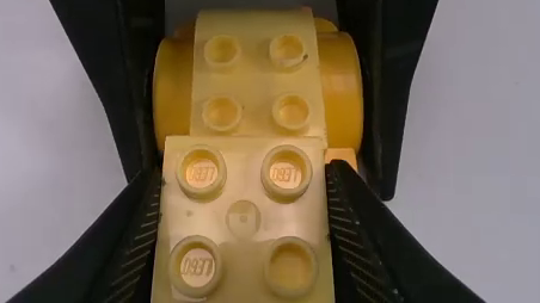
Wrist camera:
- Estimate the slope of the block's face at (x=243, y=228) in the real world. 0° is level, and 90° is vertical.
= 6°
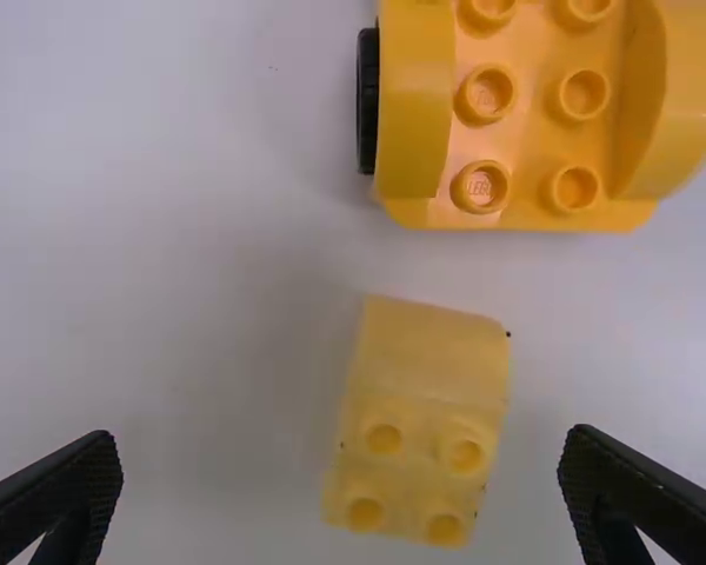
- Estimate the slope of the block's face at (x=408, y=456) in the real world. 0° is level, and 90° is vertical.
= 2°
